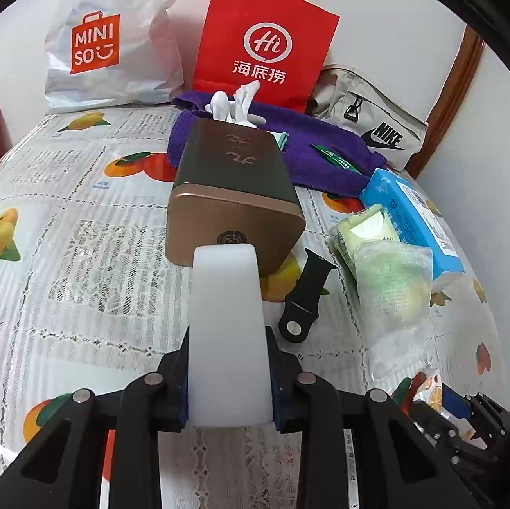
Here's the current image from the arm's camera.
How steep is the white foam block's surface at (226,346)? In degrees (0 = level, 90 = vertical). 13°
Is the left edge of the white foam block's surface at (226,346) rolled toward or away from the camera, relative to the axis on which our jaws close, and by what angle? away by 1°
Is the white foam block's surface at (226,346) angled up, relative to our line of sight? yes
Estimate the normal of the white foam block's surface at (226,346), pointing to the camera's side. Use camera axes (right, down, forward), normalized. (0.09, -0.64, -0.77)
